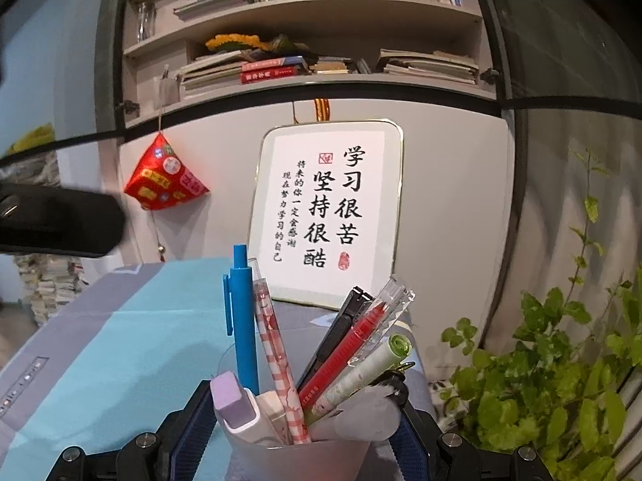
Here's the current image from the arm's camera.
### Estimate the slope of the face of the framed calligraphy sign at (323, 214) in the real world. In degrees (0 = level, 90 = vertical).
64°

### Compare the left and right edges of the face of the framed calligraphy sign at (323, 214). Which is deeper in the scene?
Left

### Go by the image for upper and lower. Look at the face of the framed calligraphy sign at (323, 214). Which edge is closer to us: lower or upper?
Lower

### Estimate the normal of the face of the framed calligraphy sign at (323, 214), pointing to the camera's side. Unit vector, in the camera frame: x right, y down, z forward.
[-0.34, -0.13, -0.93]

